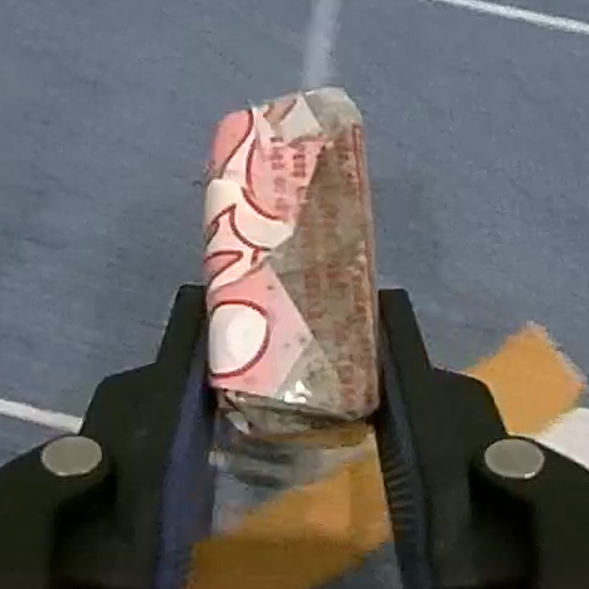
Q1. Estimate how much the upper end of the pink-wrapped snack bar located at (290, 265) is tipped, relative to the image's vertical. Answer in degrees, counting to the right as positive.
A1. -3

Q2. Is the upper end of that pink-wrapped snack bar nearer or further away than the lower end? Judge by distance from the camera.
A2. Further away

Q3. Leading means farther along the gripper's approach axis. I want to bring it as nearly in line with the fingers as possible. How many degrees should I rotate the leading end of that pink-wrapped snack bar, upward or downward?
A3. Turn it down by 40°

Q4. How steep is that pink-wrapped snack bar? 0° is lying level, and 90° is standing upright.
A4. 1°

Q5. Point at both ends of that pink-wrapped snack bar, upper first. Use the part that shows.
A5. (281, 88) and (300, 442)

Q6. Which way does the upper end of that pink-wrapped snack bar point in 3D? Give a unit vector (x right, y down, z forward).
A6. [-0.05, -0.93, 0.36]

